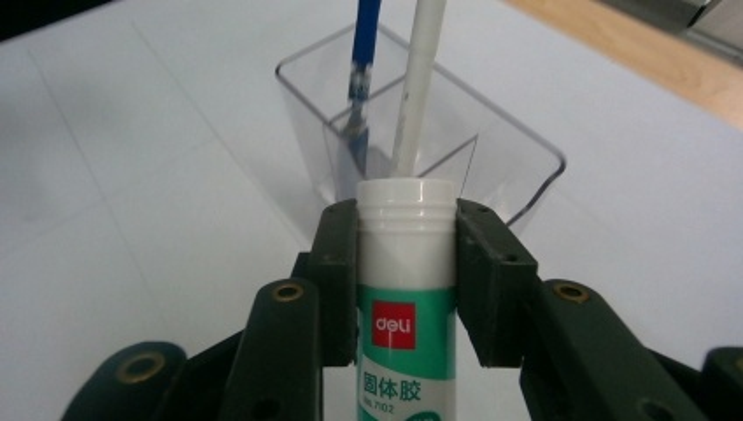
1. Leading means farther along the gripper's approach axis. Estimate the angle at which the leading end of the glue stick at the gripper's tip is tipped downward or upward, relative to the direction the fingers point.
63° up.
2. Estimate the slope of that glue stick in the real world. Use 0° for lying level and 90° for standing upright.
21°.
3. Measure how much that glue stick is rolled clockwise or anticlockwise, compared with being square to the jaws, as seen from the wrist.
3° anticlockwise.
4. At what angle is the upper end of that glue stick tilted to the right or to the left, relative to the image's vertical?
3° left.
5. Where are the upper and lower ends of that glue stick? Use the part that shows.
(401,178) and (413,420)
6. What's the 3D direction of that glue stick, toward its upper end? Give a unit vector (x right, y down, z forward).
(-0.04, -0.99, 0.16)
